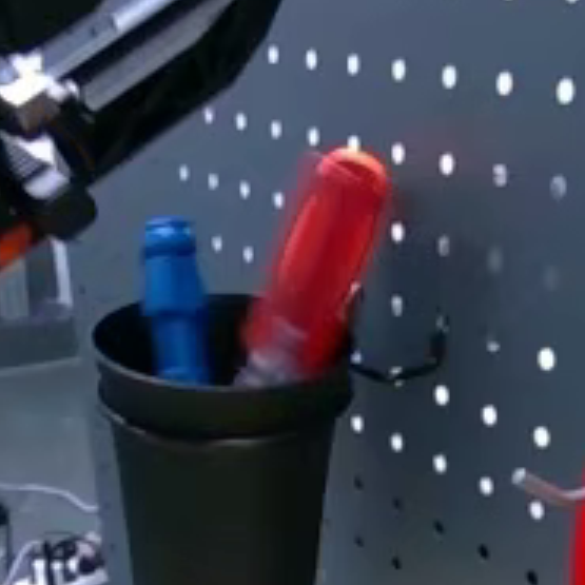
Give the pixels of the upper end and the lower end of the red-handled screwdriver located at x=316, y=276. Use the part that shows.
x=363, y=152 and x=271, y=395
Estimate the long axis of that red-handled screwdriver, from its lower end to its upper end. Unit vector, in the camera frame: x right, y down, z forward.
[0.34, -0.88, -0.32]
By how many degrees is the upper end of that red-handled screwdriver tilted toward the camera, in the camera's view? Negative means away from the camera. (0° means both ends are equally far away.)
18
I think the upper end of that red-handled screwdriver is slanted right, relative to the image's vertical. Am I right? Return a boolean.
true
